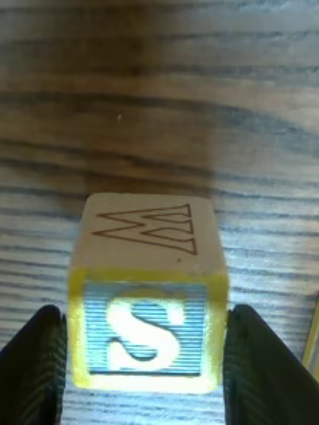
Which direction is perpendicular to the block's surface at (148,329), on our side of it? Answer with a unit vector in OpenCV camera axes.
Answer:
[0.00, 0.31, -0.95]
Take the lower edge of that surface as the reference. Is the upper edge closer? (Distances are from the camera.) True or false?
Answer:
True
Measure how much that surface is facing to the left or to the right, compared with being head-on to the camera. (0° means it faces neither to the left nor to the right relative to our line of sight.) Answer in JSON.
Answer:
{"direction": "left", "degrees": 2}
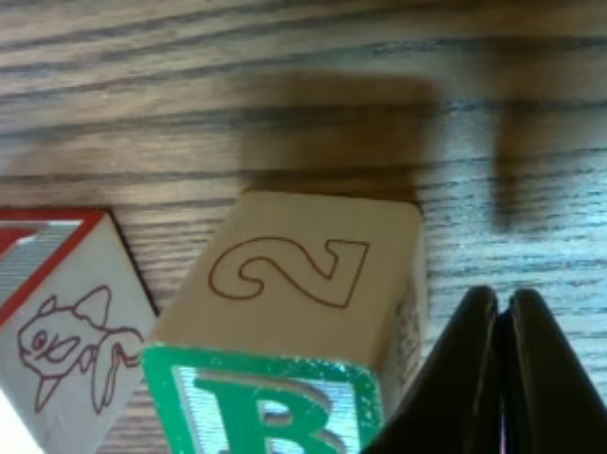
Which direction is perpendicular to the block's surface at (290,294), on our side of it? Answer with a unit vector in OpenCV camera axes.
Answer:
[-0.13, -0.74, -0.66]
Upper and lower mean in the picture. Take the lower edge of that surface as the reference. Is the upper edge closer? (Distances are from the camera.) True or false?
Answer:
False
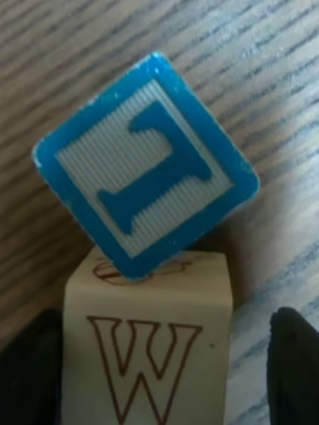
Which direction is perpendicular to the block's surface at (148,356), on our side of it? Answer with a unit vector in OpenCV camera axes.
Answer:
[-0.06, 0.17, -0.98]
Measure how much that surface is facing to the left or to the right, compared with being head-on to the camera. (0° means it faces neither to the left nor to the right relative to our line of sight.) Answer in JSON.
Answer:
{"direction": "left", "degrees": 5}
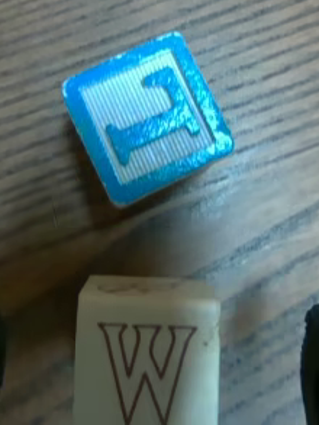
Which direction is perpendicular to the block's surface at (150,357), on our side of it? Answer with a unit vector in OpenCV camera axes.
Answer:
[0.01, -0.03, -1.00]
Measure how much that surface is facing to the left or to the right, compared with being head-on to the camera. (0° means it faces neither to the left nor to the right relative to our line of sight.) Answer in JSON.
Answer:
{"direction": "none", "degrees": 0}
